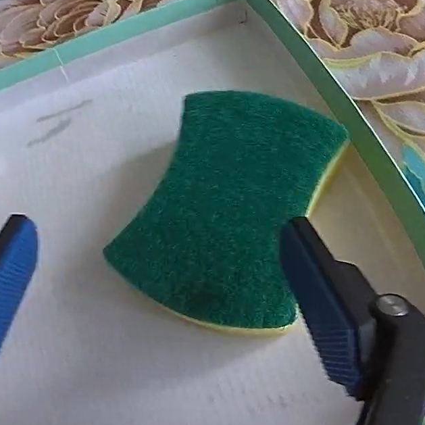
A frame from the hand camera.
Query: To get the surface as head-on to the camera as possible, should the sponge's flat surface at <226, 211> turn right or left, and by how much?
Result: Turn it right by 5°
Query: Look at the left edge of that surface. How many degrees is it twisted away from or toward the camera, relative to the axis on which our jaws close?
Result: Away by 13°
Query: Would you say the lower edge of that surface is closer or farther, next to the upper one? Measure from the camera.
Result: Closer
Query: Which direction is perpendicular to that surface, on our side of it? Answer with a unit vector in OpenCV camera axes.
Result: [-0.11, -0.39, -0.91]
